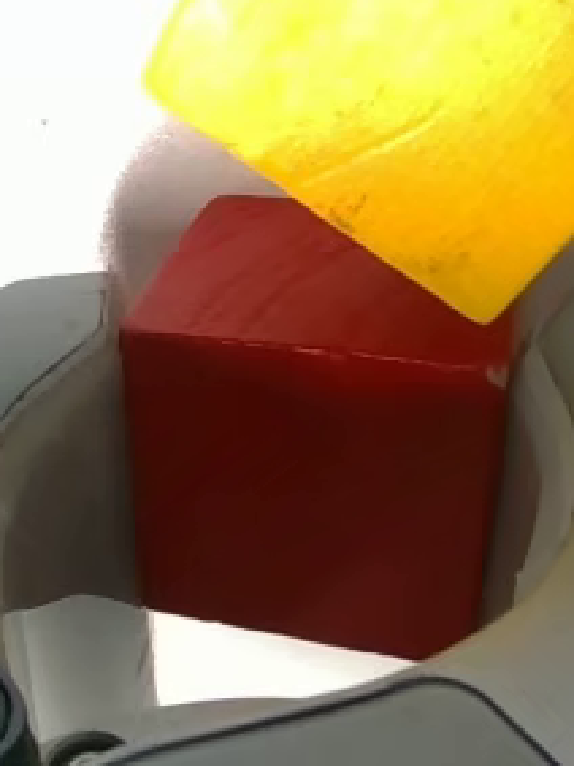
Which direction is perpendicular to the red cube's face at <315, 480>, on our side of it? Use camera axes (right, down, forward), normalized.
(-0.21, 0.44, -0.87)
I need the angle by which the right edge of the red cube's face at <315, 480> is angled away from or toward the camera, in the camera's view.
13 degrees toward
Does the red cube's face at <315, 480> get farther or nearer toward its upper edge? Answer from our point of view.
Nearer
